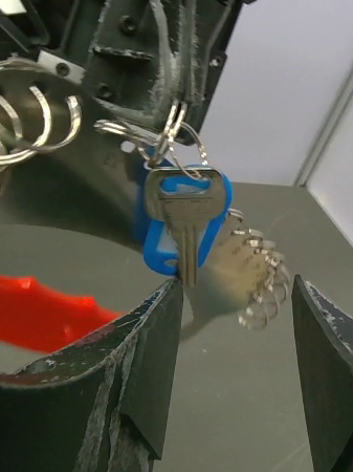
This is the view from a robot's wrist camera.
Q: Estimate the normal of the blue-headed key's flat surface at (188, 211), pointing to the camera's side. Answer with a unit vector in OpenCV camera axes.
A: x=0.01, y=0.51, z=-0.86
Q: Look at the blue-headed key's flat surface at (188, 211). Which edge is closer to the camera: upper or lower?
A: Upper
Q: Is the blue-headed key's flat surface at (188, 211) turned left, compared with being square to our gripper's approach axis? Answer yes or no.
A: No
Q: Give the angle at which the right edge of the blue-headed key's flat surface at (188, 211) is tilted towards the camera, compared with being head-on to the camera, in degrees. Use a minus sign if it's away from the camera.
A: -2
